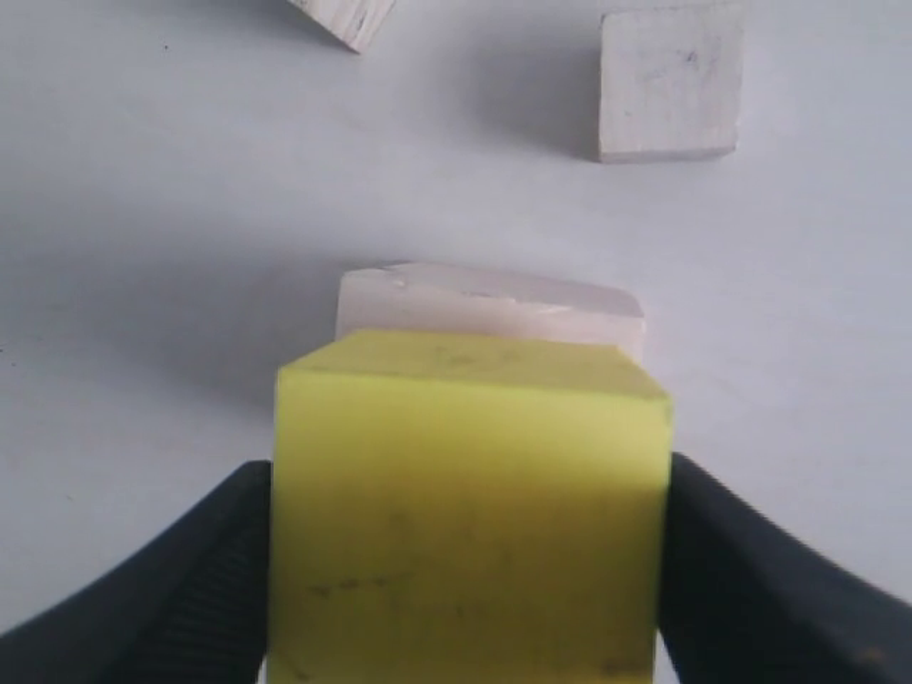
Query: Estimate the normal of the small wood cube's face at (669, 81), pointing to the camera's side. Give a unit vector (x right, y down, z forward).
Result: x=-0.24, y=0.15, z=-0.96
